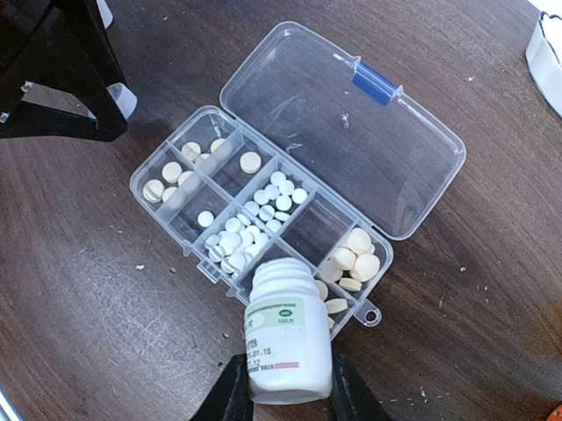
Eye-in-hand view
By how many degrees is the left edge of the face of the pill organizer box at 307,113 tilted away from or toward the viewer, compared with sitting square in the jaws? toward the viewer by 6 deg
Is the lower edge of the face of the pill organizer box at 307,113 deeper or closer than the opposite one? closer
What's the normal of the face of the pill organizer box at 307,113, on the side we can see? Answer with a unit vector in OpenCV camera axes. [0.06, -0.29, -0.96]
